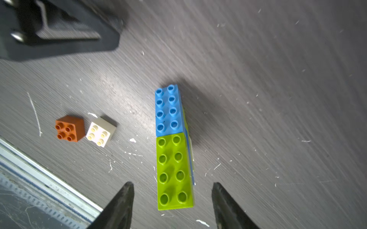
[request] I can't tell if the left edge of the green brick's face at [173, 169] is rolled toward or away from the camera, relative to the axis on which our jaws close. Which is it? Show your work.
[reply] Normal (right, down, forward): [-0.17, -0.47, -0.87]
Line between the fingertips: [1.00, 0.01, 0.03]
Result: Away from the camera.
